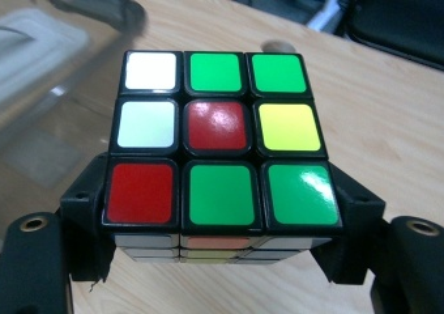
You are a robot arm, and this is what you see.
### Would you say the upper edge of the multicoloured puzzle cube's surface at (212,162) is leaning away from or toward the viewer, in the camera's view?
away from the viewer

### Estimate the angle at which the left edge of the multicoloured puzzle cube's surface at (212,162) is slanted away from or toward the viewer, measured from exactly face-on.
toward the viewer by 6°

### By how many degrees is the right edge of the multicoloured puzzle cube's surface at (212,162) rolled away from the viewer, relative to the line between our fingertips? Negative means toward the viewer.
-1

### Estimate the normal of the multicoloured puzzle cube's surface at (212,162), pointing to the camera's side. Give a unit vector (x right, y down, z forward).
x=0.12, y=-0.47, z=-0.88

